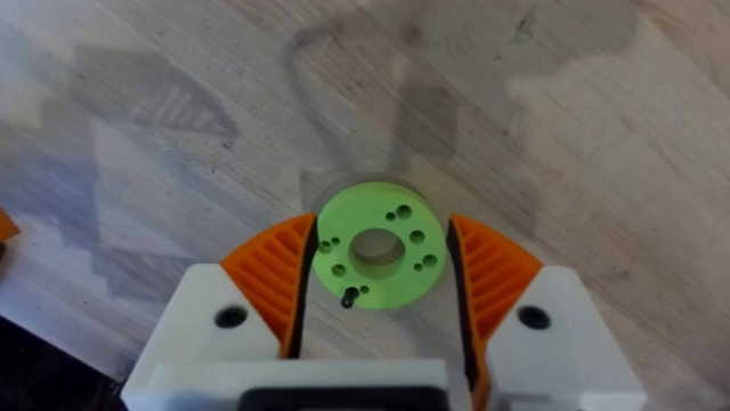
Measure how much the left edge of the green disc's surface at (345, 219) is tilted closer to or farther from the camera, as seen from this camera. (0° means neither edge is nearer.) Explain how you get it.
Normal (right, down, forward): [-0.08, 0.37, -0.92]
Result: Farther from the camera by 8°.

